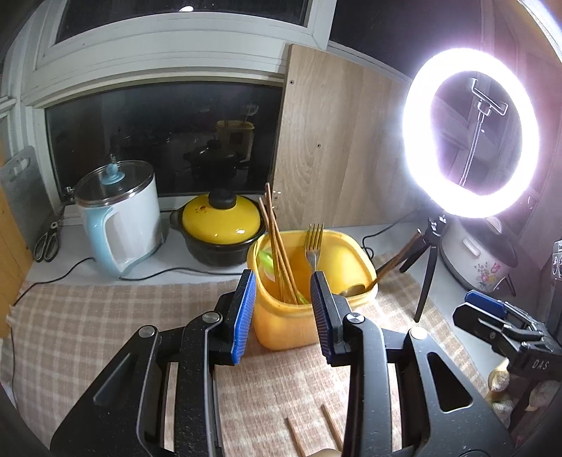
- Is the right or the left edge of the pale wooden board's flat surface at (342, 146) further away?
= The right edge
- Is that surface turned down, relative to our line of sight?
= Yes
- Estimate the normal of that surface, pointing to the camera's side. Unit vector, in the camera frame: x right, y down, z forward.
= (0.31, 0.51, -0.80)
